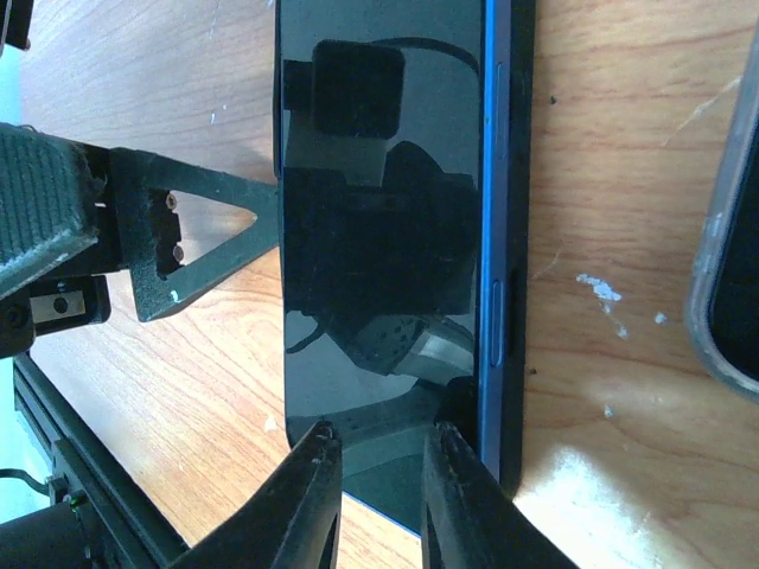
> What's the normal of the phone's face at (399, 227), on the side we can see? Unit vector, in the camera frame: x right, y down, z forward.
x=-0.66, y=0.08, z=-0.75
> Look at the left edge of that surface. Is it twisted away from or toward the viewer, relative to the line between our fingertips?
Away
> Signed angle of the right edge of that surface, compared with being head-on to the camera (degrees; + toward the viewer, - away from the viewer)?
39
